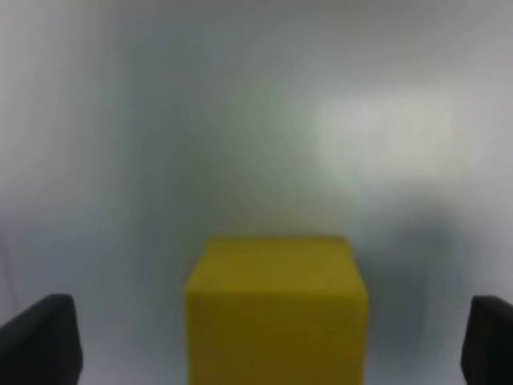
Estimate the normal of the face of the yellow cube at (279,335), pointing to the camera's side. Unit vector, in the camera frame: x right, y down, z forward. (-0.11, 0.24, -0.96)
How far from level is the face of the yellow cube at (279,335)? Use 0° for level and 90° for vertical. 3°
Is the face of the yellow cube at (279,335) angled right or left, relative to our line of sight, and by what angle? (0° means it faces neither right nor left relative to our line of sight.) left by 5°
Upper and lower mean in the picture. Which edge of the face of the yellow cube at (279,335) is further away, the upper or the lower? the lower edge
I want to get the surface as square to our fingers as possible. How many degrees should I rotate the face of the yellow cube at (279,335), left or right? turn it right by 6°
